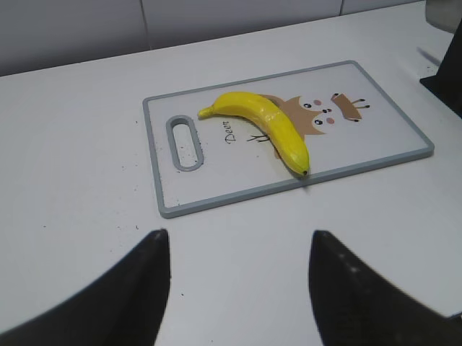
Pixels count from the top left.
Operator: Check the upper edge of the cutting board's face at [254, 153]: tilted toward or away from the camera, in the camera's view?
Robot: away
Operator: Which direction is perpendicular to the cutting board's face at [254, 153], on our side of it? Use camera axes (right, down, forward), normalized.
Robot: [-0.03, -0.65, -0.76]
